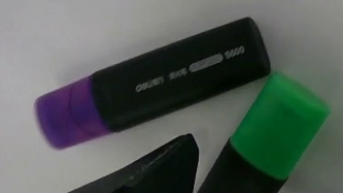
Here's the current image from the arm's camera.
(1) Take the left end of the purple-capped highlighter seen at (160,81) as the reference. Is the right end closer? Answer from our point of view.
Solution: yes
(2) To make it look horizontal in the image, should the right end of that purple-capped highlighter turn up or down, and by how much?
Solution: turn it down by 22°
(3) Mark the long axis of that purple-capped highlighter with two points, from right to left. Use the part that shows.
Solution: (263,40) and (40,129)
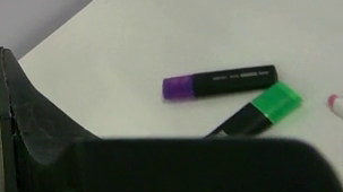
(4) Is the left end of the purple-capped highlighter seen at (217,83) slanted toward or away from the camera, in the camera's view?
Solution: away
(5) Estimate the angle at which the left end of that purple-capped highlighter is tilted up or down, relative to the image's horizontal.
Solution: down by 7°
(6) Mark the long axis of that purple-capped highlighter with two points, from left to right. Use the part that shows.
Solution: (162,90) and (277,75)
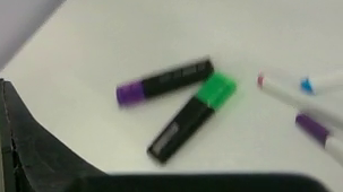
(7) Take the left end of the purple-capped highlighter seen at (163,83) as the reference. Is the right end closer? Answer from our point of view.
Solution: yes
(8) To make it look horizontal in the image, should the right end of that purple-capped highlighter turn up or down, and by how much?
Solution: turn it down by 18°
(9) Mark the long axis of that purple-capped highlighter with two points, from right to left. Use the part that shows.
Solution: (213,66) and (116,98)
